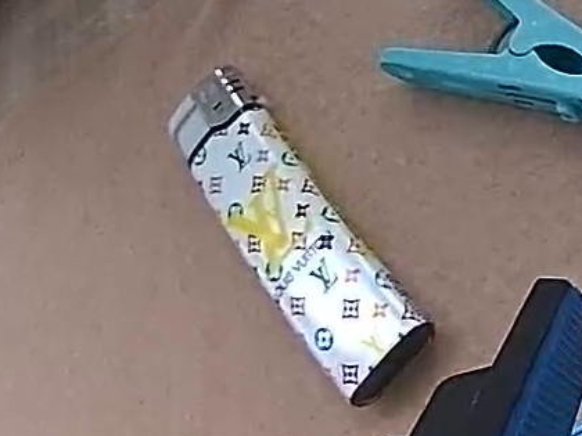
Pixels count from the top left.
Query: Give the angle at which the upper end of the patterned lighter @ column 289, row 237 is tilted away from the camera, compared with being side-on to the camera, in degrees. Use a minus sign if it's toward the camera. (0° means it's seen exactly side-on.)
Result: 35
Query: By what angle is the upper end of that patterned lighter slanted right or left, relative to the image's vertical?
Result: 36 degrees left
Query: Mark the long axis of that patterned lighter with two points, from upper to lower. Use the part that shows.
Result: column 191, row 88 and column 398, row 378
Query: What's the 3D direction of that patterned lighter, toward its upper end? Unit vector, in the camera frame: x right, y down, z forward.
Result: [-0.50, -0.66, 0.56]
